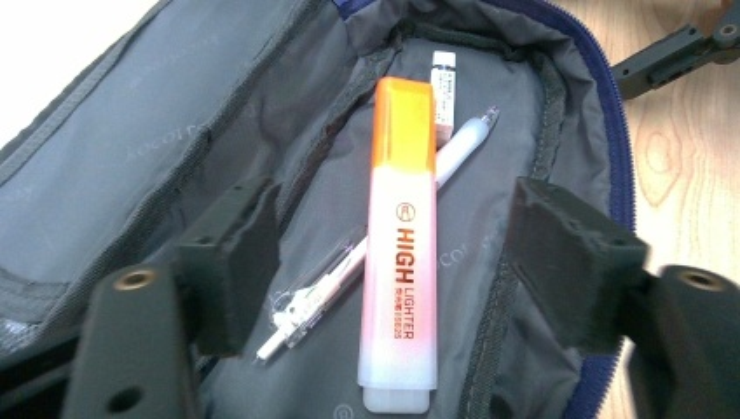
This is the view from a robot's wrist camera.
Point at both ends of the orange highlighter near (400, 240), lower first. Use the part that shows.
(393, 414) and (406, 77)

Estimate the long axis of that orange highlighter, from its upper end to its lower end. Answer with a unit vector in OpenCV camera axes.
x=-0.06, y=0.94, z=-0.32

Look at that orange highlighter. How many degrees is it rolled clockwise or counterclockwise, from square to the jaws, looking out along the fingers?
4 degrees clockwise.

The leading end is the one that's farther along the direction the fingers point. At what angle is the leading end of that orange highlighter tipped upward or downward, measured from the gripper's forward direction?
54 degrees upward.

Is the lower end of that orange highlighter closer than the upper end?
Yes.

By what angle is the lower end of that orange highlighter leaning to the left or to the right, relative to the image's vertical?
2 degrees to the left.

